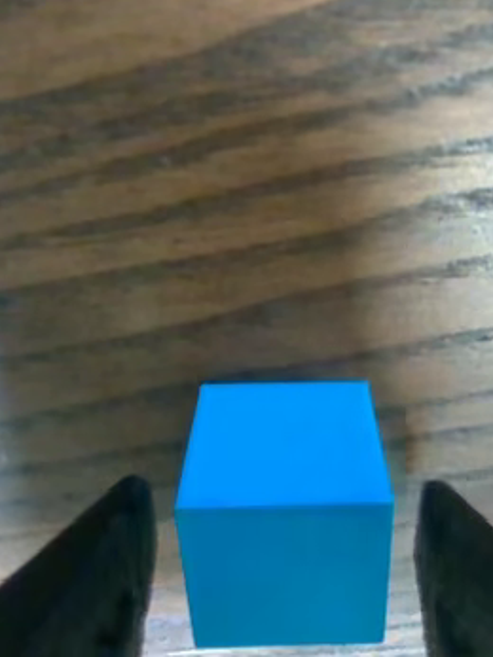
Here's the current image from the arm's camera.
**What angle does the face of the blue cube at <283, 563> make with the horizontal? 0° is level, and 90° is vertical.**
2°

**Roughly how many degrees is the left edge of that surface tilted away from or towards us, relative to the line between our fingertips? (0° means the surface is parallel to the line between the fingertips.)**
Towards by 5°

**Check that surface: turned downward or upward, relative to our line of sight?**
Down

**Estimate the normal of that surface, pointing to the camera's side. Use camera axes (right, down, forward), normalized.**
[-0.04, 0.42, -0.91]

